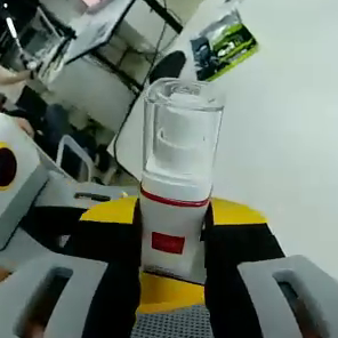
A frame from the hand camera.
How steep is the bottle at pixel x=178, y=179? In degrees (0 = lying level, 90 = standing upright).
38 degrees

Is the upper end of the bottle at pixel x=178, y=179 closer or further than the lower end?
Closer

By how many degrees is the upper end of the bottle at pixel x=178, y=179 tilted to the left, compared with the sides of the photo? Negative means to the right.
-6

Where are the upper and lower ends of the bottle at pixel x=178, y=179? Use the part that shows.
x=187, y=79 and x=167, y=276

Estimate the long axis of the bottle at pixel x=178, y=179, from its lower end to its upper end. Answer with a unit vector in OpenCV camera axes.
[0.06, -0.84, -0.54]

